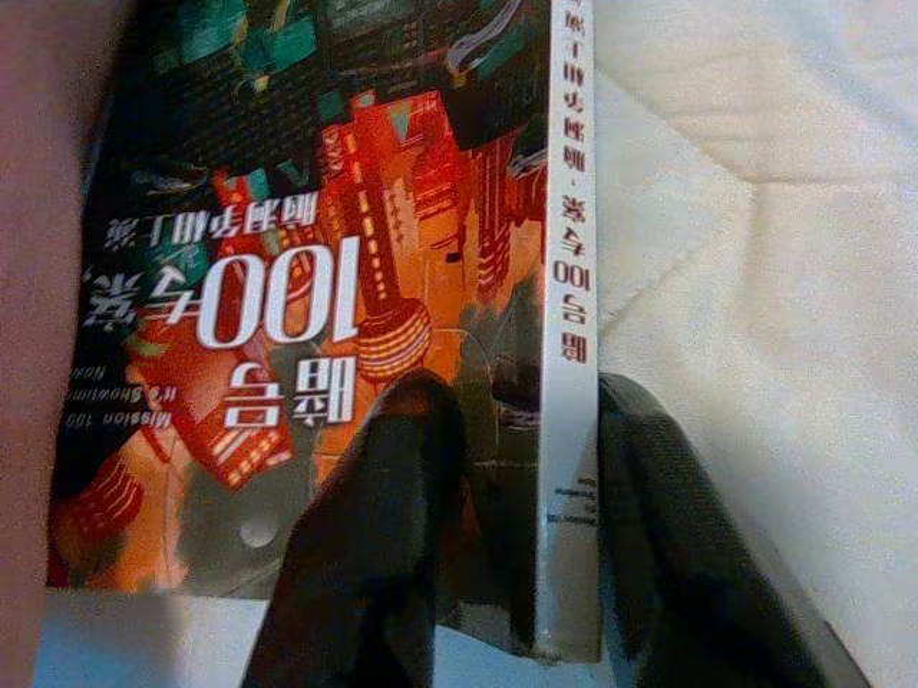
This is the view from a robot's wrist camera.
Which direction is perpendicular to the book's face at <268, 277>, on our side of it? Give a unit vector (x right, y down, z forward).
x=-0.23, y=-0.27, z=-0.93
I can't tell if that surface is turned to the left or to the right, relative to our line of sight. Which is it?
left
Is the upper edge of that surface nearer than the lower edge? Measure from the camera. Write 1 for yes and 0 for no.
0
